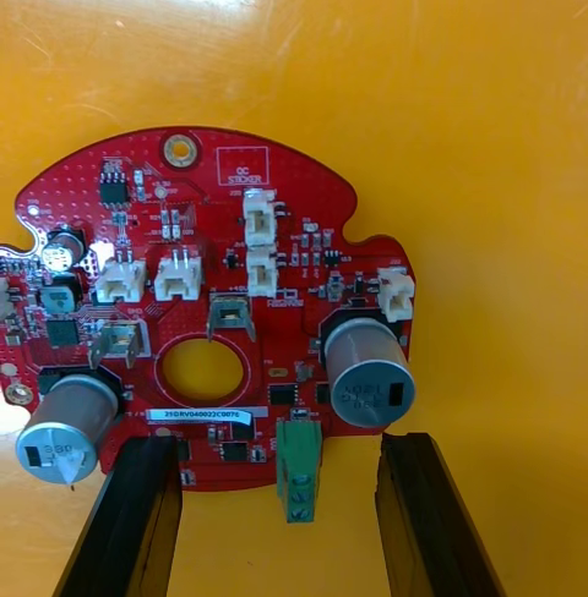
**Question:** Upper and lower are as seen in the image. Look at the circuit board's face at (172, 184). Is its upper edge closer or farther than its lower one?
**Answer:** Closer

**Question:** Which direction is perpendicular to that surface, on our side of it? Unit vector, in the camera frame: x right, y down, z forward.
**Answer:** [0.06, 0.48, -0.87]

